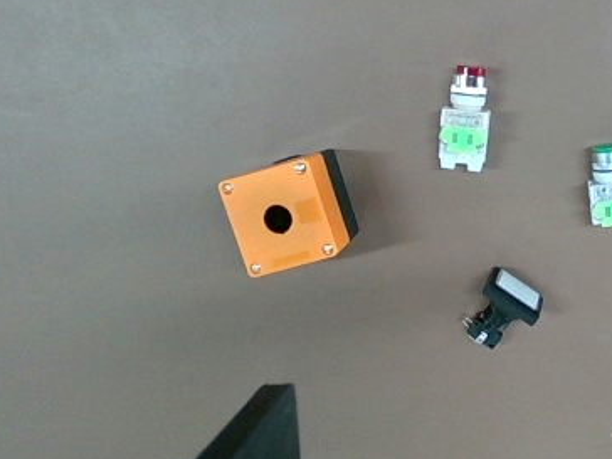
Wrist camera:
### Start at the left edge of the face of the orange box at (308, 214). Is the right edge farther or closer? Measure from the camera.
Closer.

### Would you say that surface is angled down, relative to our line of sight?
Yes.

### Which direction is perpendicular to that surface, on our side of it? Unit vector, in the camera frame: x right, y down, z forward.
(-0.31, 0.27, -0.91)

